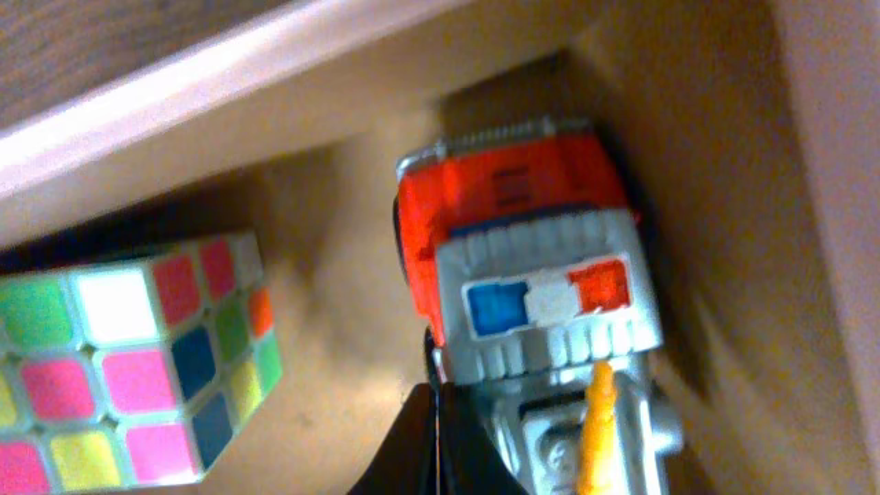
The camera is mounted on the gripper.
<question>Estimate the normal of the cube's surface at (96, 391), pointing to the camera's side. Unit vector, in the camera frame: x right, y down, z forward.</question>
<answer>[-0.02, 0.19, -0.98]</answer>
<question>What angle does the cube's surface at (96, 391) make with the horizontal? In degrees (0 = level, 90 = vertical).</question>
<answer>1 degree</answer>
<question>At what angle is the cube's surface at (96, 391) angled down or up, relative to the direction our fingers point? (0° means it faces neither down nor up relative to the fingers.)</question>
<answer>15 degrees up</answer>
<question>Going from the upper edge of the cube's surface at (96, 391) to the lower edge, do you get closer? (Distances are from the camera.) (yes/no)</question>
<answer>no</answer>
